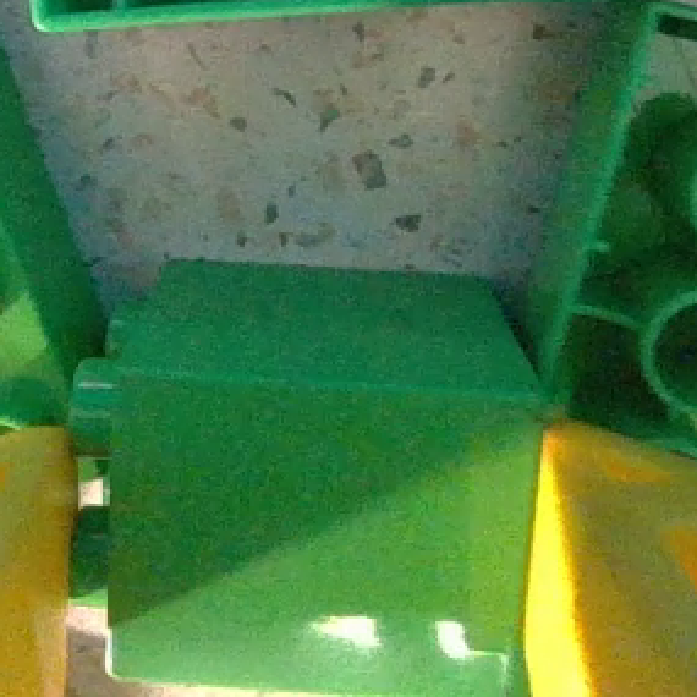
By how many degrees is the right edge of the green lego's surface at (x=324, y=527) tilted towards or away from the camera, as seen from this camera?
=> 0°
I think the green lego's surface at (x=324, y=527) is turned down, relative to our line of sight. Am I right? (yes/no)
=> Yes
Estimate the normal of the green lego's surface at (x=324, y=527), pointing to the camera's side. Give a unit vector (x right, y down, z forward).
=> (0.03, 0.40, -0.92)
